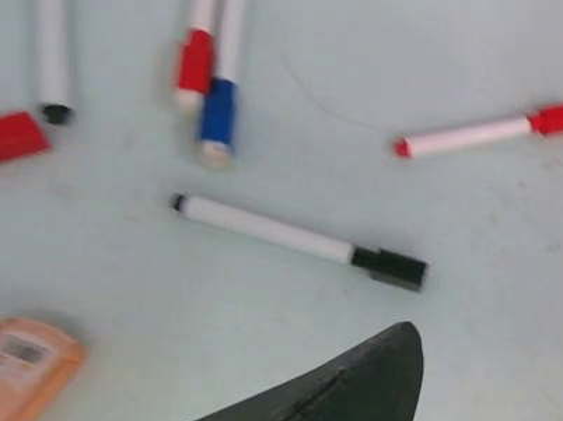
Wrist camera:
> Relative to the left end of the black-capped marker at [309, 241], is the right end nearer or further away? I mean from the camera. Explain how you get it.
Ends: right [425, 277]; left [173, 199]
Axis, left to right (right, down, forward): (0.93, 0.31, -0.21)
Result: nearer
